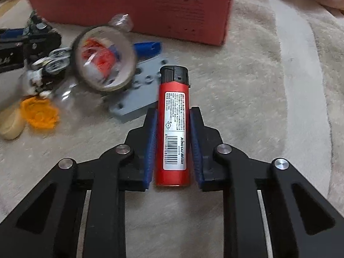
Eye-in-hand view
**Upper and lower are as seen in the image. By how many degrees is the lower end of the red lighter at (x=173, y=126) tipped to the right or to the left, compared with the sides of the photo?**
0°.

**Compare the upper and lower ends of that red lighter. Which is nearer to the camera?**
Lower.

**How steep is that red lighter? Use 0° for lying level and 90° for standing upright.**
12°.

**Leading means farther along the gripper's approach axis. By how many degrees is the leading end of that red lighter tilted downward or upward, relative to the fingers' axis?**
Up by 45°.

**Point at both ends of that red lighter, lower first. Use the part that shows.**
(x=173, y=186) and (x=173, y=65)

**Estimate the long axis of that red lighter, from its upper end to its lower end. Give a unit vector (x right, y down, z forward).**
[0.00, 0.98, -0.18]

